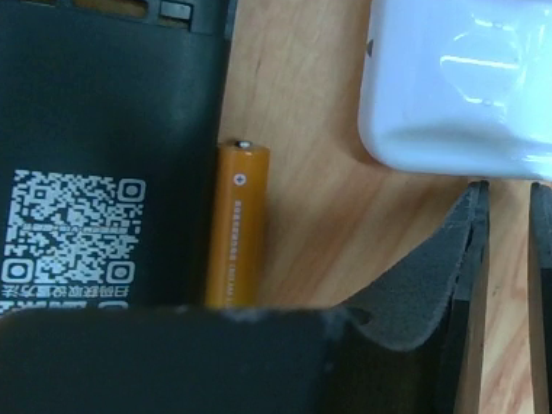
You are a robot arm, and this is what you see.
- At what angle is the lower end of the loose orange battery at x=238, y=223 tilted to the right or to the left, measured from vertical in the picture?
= to the left by 5 degrees
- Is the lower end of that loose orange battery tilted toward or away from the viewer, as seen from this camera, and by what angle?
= away from the viewer by 15 degrees
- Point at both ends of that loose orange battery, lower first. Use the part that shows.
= x=231, y=308 and x=245, y=141
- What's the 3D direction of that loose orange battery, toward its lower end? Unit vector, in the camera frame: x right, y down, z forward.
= (-0.07, 0.97, 0.24)
